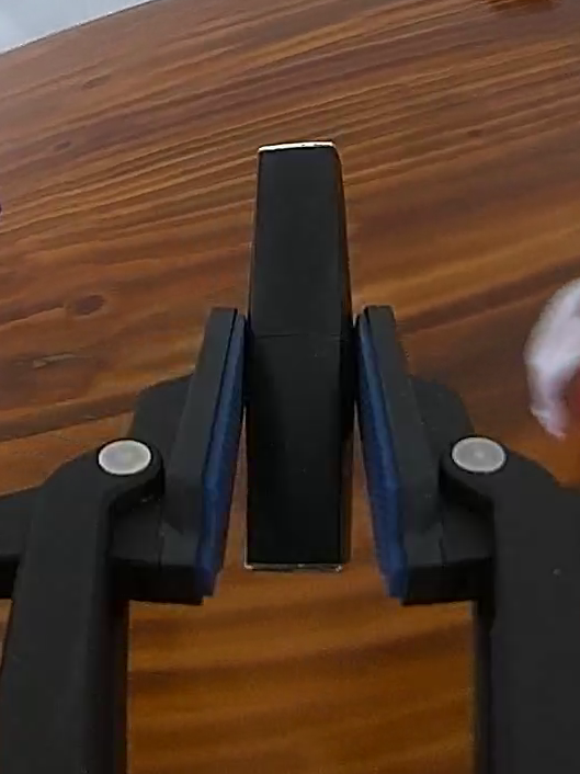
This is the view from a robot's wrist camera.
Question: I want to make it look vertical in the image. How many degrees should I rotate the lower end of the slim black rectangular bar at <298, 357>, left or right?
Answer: turn it 1° right

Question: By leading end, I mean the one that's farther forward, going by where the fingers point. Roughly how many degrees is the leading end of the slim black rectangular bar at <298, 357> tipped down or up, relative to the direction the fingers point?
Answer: 40° up

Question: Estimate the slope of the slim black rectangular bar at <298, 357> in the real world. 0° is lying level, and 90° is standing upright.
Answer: 22°

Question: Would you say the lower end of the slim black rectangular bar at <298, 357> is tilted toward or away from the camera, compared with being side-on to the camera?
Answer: toward the camera

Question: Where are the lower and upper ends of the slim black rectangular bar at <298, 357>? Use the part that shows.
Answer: <296, 568> and <300, 144>

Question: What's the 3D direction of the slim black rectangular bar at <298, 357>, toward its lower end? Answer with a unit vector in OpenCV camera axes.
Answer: x=-0.01, y=0.96, z=-0.27

